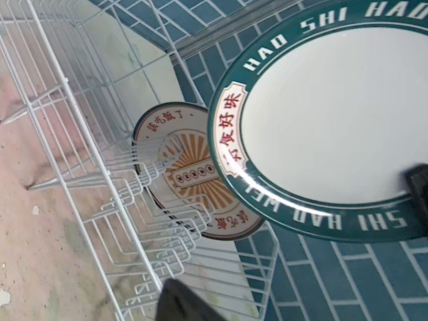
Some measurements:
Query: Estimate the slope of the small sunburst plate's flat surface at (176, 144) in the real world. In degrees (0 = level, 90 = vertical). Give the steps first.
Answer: Normal (right, down, forward): [-0.32, 0.36, -0.87]
Up: [0.90, -0.33, -0.29]
Result: 81°.
